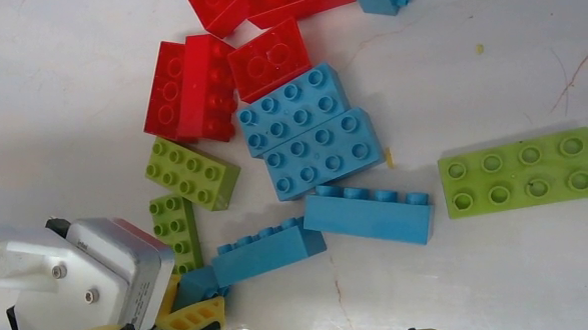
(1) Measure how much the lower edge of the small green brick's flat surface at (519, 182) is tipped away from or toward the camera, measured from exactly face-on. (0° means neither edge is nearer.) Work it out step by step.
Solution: Normal (right, down, forward): (-0.39, -0.07, -0.92)
Result: 1 degree toward the camera.
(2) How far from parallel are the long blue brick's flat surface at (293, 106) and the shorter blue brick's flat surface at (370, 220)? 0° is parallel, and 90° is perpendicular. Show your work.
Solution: Normal (right, down, forward): (-0.40, -0.04, -0.92)
Other normal: (-0.40, -0.06, -0.91)
Result: 1 degree.
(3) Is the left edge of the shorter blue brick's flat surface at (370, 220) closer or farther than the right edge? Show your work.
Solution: Normal (right, down, forward): (-0.40, -0.06, -0.91)
Result: Farther.
